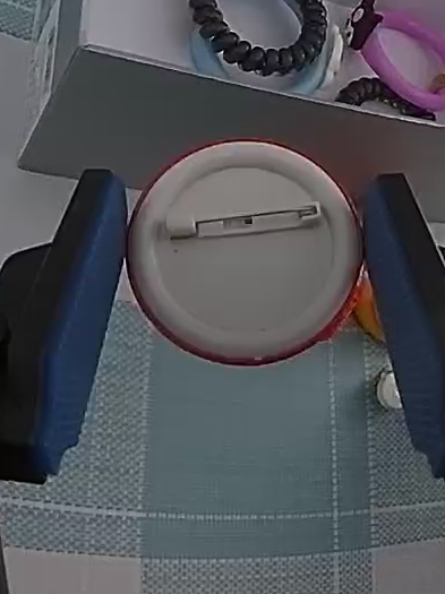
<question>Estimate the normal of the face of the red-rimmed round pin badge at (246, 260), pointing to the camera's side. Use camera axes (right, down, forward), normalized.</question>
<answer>[-0.04, -0.18, -0.98]</answer>
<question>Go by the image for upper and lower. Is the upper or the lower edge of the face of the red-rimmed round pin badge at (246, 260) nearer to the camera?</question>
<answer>the lower edge</answer>
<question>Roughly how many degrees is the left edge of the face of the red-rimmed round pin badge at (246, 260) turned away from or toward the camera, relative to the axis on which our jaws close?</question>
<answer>2° away from the camera</answer>
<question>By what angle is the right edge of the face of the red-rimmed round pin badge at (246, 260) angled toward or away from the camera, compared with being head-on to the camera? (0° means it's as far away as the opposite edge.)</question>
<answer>0°</answer>
